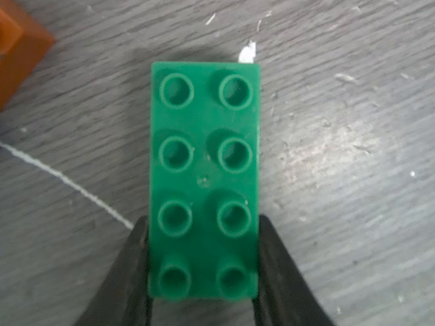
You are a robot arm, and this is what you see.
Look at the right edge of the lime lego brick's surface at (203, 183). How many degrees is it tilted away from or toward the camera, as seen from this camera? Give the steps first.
Normal (right, down, forward): [0.07, 0.27, -0.96]
Result: away from the camera by 1°
